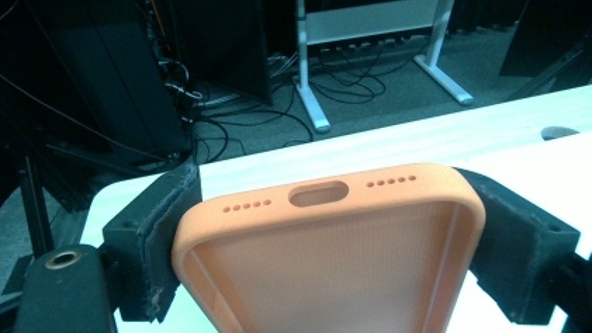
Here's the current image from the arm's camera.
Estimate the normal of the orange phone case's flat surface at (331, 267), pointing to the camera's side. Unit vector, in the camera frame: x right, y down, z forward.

x=0.05, y=0.60, z=-0.80

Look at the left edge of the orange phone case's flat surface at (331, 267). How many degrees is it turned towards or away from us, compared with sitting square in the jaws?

3° towards us

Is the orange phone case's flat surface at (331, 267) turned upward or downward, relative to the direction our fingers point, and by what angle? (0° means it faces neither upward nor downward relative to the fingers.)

19° downward

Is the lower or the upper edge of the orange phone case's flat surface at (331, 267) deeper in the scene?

the lower edge

